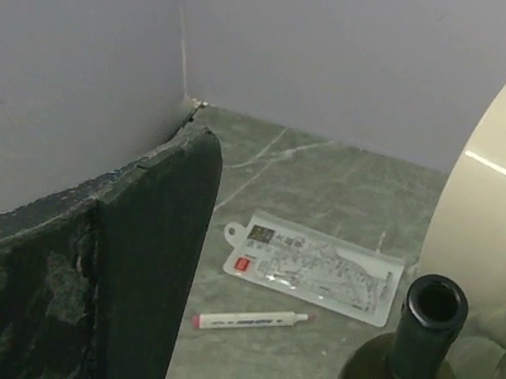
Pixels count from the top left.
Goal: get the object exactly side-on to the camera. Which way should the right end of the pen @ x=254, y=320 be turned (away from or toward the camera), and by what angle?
Turn it 2 degrees away from the camera
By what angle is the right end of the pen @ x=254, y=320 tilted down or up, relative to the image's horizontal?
2 degrees up
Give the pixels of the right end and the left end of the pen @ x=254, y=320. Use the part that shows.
x=313, y=317 and x=192, y=322
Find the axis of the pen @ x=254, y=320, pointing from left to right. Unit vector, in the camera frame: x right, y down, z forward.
[1.00, 0.03, -0.05]
